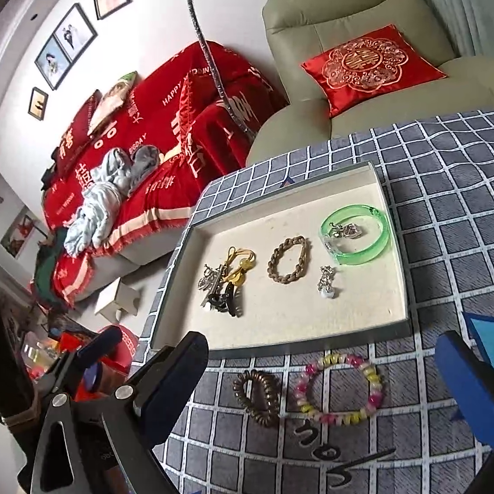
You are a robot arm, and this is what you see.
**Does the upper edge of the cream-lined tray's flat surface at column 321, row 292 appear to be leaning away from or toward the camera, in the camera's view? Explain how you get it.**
Normal (right, down, forward): [-0.54, -0.60, -0.58]
Result: Away.

